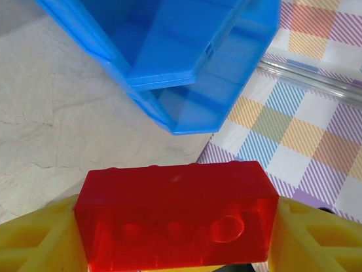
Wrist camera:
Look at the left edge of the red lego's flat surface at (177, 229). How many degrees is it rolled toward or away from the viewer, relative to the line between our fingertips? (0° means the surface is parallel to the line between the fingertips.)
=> Toward the viewer by 4°.
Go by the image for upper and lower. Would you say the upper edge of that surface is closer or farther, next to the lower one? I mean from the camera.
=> Closer.
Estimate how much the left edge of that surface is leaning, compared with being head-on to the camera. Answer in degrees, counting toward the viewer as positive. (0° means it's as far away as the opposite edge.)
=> 6
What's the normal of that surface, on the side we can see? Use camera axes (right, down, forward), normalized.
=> [0.10, 0.37, -0.93]
